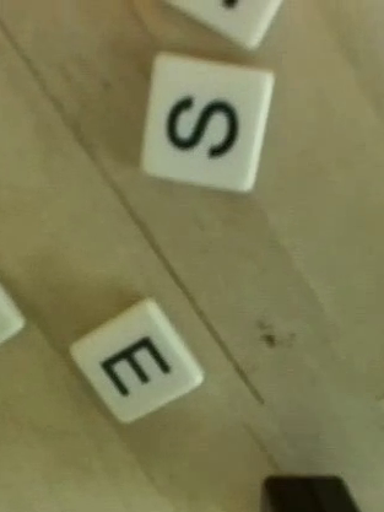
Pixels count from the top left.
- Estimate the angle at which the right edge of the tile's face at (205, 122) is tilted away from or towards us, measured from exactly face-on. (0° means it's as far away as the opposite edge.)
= towards us by 6 deg
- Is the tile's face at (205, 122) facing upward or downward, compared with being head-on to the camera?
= downward
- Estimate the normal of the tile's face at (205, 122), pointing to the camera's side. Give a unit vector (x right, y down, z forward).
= x=-0.11, y=0.28, z=-0.95
